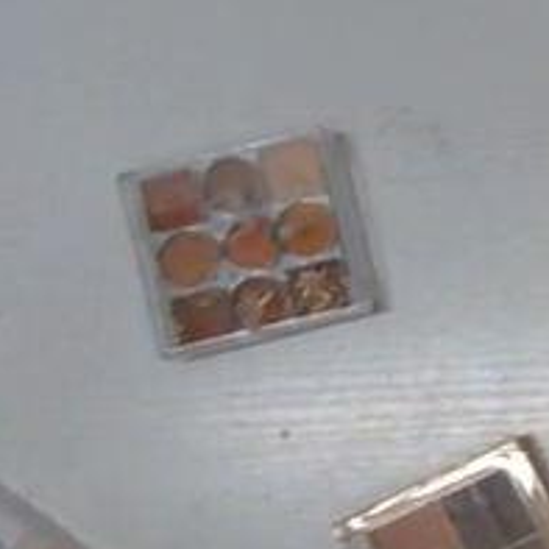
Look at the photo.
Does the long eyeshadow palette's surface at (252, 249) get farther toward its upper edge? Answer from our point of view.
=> Yep
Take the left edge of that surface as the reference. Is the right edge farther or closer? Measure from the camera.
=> Closer
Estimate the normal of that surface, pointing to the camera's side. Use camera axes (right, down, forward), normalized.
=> x=-0.47, y=-0.10, z=-0.88
